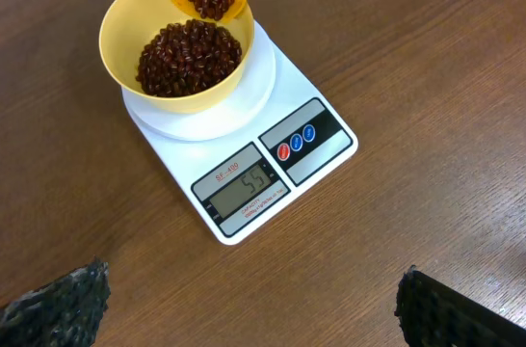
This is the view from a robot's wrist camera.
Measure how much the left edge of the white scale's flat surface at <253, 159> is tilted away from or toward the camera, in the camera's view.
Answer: 1° toward.
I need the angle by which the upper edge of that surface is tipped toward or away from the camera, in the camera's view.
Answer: 14° away.
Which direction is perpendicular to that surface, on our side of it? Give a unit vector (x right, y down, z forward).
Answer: (0.05, -0.20, -0.98)
